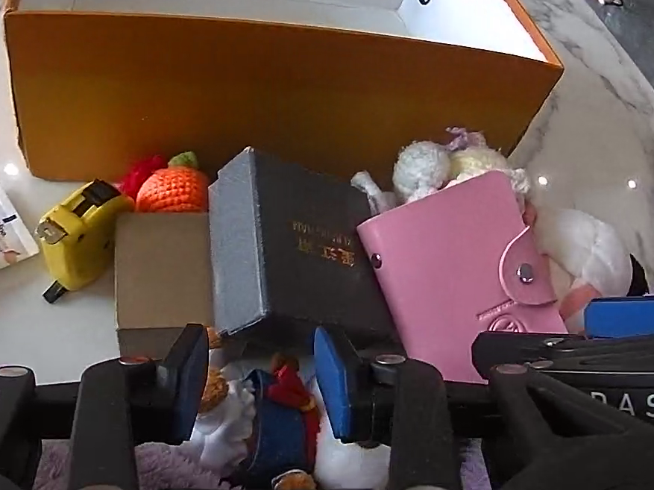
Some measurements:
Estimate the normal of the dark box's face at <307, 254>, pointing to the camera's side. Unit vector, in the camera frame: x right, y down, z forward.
x=0.67, y=-0.43, z=-0.61

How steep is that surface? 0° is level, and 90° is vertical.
26°

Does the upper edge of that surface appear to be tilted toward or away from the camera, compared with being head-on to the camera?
away

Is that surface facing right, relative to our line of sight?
yes

